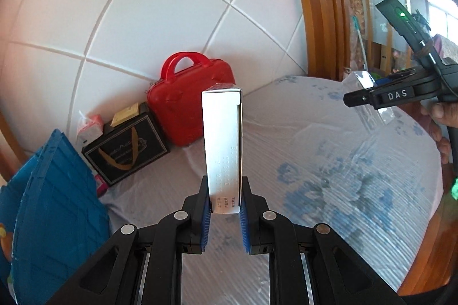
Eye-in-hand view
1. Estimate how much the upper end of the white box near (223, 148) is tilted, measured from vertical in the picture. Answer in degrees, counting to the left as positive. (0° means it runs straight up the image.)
2
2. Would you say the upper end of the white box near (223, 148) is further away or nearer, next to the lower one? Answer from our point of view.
nearer
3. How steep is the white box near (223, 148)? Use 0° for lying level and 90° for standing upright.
61°
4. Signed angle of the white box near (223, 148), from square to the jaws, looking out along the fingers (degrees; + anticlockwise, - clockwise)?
2
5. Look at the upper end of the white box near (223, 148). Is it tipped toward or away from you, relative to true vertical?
away
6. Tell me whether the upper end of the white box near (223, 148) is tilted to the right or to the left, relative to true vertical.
right
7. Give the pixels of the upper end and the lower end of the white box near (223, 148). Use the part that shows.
(221, 84) and (225, 213)
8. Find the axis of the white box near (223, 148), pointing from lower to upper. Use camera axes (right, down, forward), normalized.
[-0.02, -0.95, -0.30]
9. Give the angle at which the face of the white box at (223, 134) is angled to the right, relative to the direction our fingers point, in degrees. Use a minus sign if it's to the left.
-2
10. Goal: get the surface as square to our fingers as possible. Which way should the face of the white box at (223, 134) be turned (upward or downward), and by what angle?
turn it 4° down
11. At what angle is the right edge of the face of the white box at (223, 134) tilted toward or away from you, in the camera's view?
2° toward
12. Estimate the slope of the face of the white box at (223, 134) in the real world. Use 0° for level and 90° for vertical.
62°
